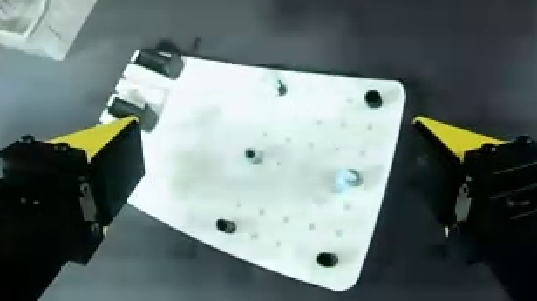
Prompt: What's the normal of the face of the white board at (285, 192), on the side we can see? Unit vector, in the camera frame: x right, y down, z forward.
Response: [-0.41, -0.31, -0.86]

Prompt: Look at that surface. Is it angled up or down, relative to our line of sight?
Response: up

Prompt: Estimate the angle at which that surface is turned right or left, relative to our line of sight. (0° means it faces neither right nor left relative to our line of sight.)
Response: 22° left

